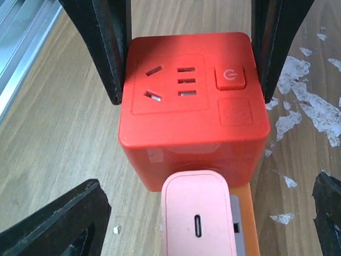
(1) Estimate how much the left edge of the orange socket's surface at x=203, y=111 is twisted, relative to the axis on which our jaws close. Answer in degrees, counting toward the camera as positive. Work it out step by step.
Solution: Normal (right, down, forward): [-0.12, -0.46, -0.88]
Line between the fingertips: [0.99, 0.00, -0.15]
Result: 1
